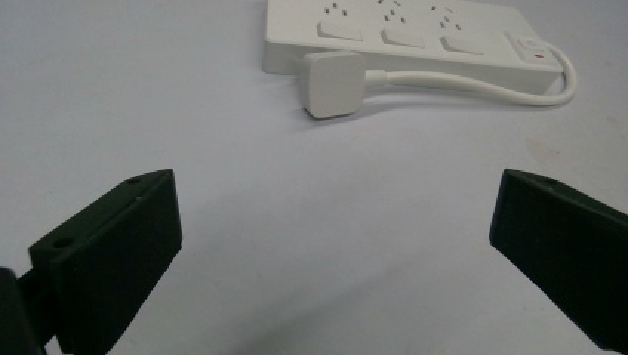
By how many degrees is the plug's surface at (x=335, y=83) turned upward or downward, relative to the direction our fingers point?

downward by 12 deg

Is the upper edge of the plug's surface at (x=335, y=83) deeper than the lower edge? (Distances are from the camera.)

no

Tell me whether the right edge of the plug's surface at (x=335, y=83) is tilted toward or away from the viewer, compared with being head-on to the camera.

away from the viewer

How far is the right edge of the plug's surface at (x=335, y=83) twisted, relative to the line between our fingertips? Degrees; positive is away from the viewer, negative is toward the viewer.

21

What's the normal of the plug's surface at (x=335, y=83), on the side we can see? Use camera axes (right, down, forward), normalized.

[0.35, 0.47, -0.81]

